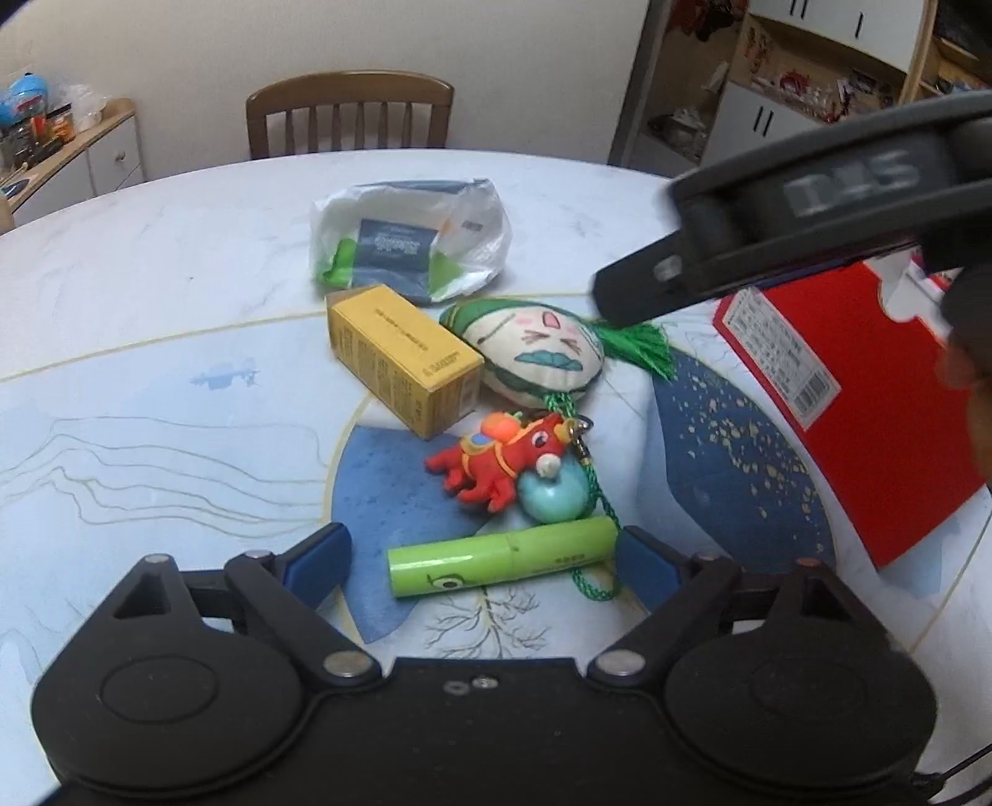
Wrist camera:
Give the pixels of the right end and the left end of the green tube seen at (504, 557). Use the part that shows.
(618, 535) and (389, 574)
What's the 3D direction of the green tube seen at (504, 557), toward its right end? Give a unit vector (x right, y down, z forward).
x=0.96, y=-0.08, z=0.27
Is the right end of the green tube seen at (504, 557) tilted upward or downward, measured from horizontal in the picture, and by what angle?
Upward by 10 deg
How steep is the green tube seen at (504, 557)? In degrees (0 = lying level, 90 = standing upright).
0 deg
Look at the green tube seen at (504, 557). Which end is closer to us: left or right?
The left end
